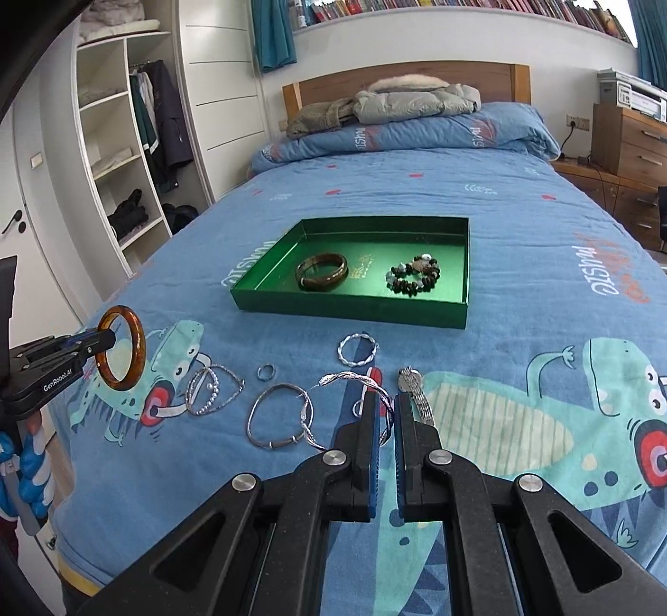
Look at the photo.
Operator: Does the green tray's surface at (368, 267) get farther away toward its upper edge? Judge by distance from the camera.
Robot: Yes
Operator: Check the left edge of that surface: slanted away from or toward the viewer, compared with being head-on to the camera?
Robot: Away from the viewer
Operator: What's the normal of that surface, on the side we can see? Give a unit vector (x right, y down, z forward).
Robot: [-0.22, -0.76, -0.61]
